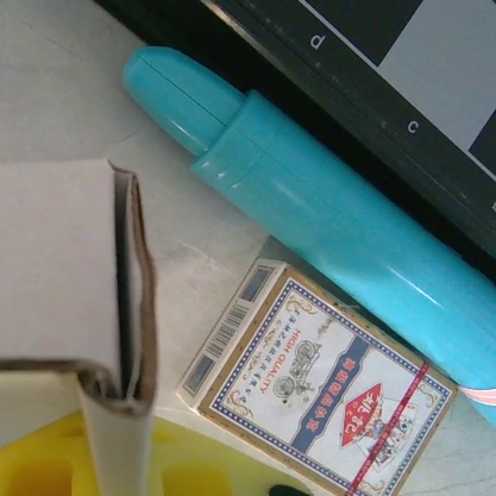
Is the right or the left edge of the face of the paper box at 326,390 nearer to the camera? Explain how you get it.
Normal (right, down, forward): (0.44, 0.04, -0.90)
Result: Left.
